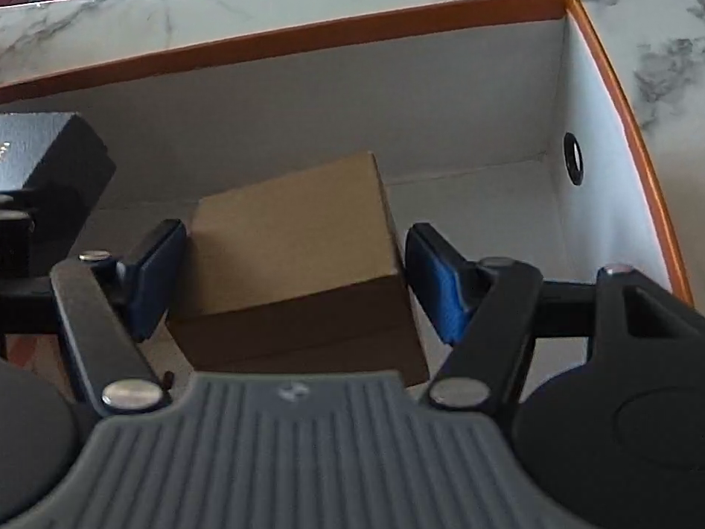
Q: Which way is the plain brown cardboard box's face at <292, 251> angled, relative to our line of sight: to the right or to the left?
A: Left
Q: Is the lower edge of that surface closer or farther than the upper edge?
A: Closer
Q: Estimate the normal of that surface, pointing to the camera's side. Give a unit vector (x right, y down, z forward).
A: x=-0.22, y=-0.67, z=-0.71
